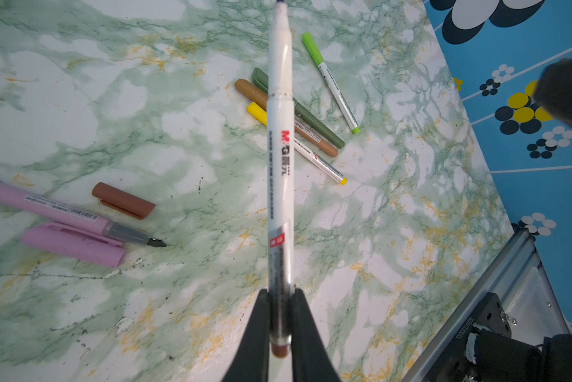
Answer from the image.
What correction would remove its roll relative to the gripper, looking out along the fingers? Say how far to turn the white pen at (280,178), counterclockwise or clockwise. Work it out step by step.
Ends: upper (280,0); lower (281,357)
Axis, lower to upper (right, down, forward): x=0.00, y=-0.98, z=-0.18
Fingers: x=-0.04, y=-0.50, z=0.86
Result: 0°
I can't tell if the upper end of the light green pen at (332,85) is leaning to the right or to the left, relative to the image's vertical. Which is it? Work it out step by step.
Ends: upper (304,33); lower (358,133)
Result: to the left
